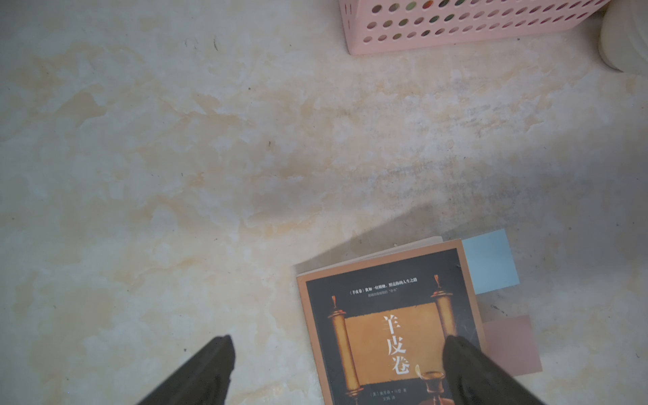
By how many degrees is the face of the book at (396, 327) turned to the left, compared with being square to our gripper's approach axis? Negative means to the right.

6

